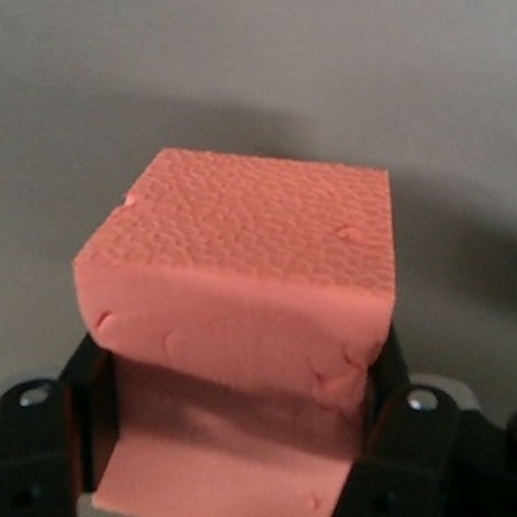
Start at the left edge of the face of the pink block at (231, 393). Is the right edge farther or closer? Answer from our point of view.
closer

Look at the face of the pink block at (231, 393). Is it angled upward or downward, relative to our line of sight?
down

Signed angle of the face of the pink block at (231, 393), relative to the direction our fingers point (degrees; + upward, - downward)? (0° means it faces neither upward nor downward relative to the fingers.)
-13

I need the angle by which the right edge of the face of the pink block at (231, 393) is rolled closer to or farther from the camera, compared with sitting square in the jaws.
6° closer

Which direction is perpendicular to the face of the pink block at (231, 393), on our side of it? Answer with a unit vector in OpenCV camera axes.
x=-0.13, y=0.51, z=-0.85

